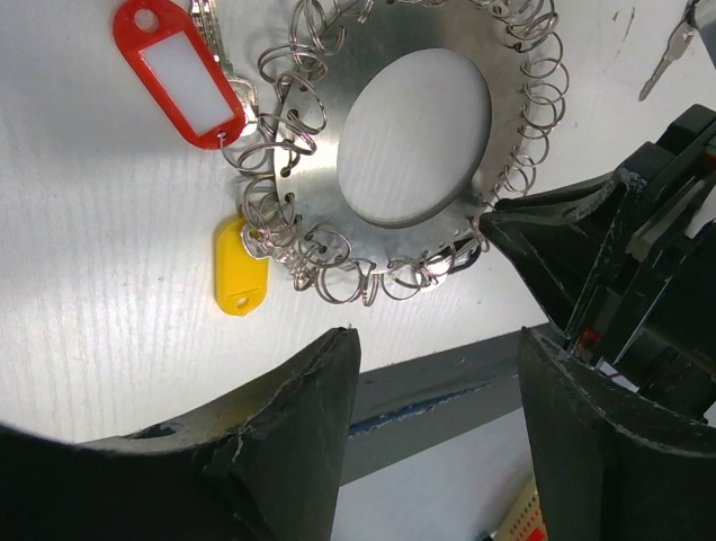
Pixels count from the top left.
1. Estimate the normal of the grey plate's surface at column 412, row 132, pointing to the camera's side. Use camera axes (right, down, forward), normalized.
[0.50, 0.56, -0.66]
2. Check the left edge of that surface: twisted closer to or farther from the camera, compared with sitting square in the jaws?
closer to the camera
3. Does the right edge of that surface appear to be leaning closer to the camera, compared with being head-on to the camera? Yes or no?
no
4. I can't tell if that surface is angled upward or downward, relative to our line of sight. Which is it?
downward
